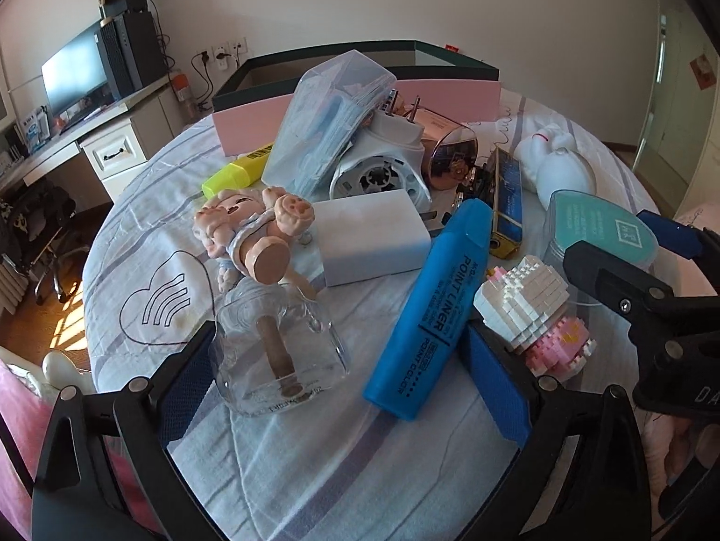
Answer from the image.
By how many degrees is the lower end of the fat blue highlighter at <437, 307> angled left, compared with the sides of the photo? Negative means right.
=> 25
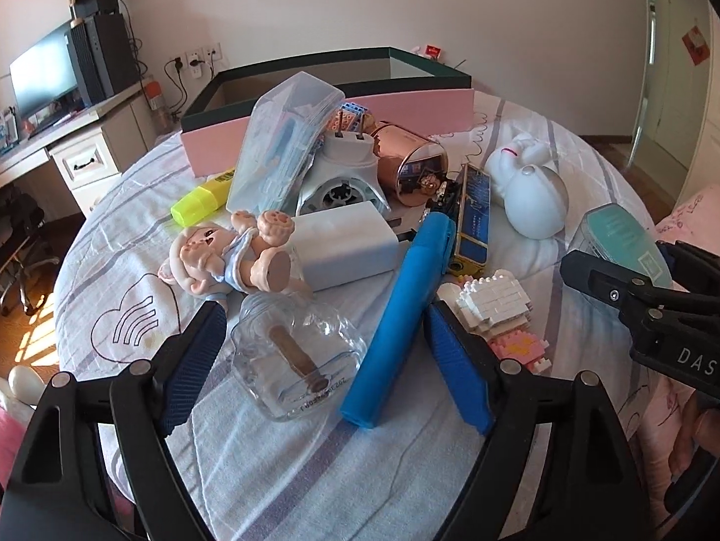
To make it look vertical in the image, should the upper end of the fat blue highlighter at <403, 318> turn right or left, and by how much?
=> turn it left by 23°
